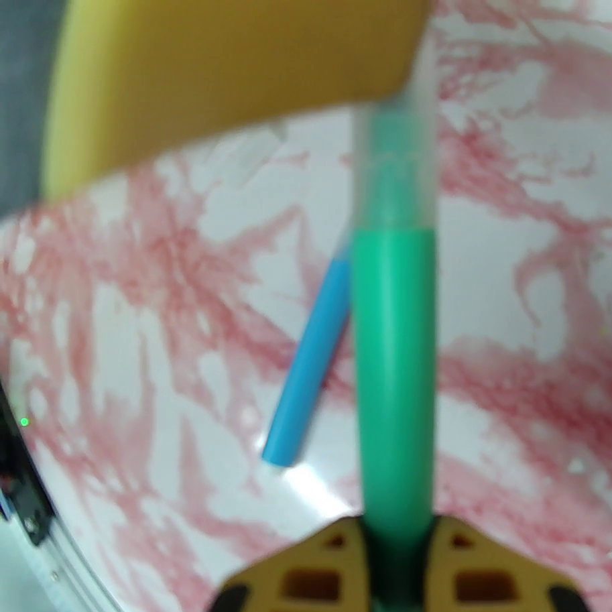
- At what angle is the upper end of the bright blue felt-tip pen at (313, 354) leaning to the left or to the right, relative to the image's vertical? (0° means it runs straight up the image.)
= 19 degrees right.
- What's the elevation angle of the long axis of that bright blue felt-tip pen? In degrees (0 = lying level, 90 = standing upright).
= 0 degrees.
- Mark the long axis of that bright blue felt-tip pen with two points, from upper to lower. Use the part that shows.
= (353, 242) and (278, 466)
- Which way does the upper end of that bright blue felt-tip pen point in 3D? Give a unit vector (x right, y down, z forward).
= [0.33, -0.94, -0.01]
